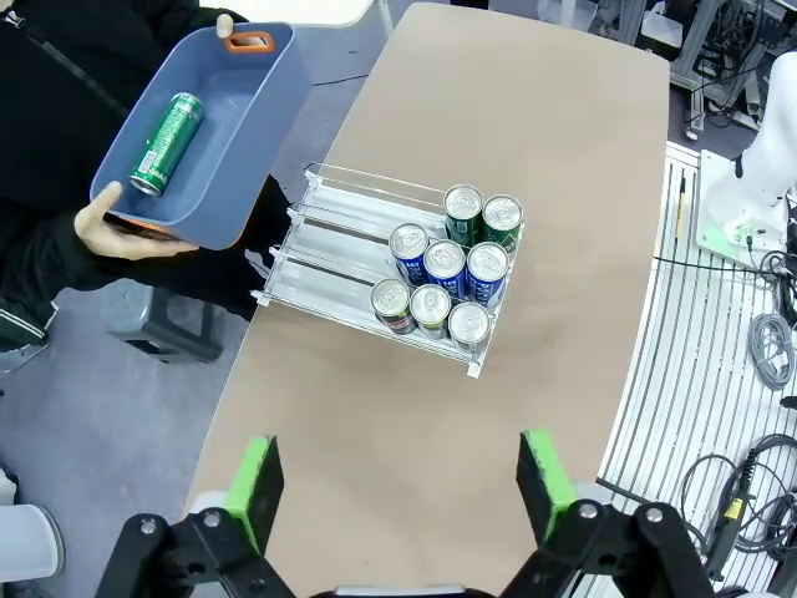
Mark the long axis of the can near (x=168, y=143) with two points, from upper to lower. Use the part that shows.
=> (x=194, y=95) and (x=144, y=192)
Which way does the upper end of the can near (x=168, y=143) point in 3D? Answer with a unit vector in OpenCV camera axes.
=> x=0.28, y=-0.94, z=0.21
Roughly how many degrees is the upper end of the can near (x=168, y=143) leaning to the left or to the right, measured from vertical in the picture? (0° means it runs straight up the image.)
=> Right by 27°.
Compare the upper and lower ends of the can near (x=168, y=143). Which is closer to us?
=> Lower.
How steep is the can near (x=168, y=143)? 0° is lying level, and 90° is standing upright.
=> 0°.
